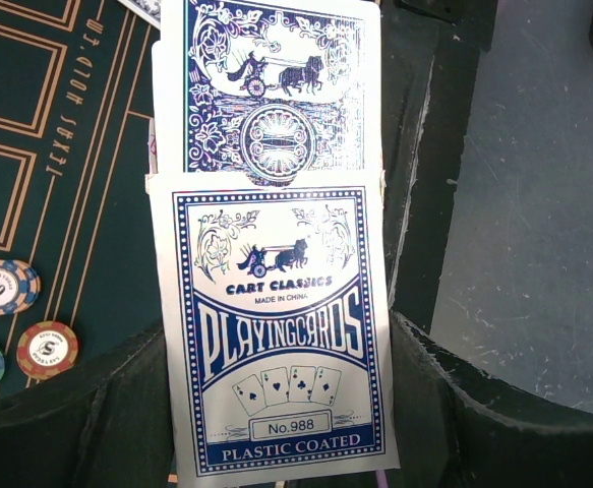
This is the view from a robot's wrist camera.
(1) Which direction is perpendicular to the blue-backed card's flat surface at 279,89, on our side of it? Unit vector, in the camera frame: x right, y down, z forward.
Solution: x=0.21, y=-0.04, z=-0.98
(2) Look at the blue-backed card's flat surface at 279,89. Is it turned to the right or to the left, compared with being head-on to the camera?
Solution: Right
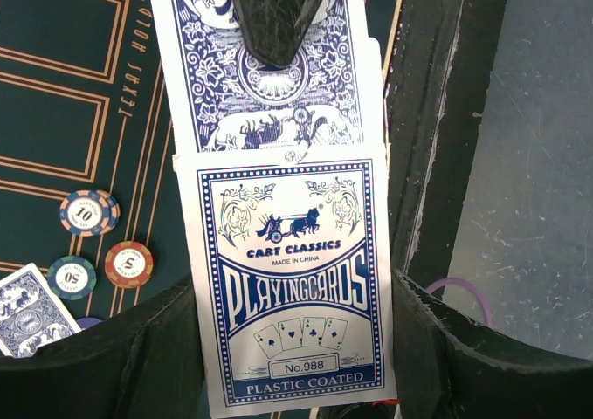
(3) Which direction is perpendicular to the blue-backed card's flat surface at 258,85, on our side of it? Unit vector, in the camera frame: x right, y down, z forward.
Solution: x=0.15, y=0.08, z=-0.99
